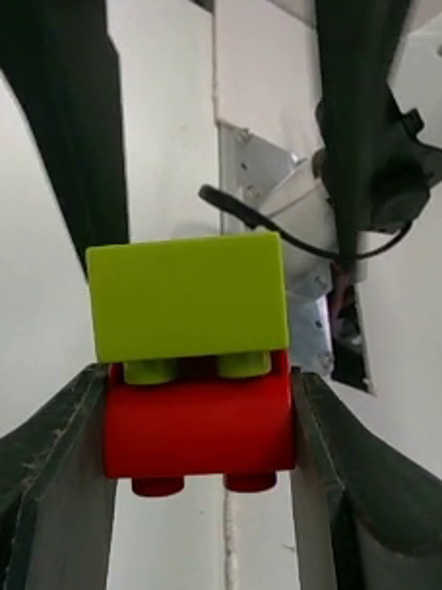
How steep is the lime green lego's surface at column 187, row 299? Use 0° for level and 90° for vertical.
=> 52°
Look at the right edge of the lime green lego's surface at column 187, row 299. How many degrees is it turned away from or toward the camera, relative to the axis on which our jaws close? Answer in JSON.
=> {"direction": "toward", "degrees": 2}
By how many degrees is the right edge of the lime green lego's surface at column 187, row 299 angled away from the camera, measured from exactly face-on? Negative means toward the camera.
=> -6
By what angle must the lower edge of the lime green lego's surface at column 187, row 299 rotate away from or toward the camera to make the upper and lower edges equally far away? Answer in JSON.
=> {"turn": "toward", "degrees": 3}
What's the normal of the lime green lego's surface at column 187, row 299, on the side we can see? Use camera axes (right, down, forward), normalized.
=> x=-0.06, y=0.05, z=-1.00
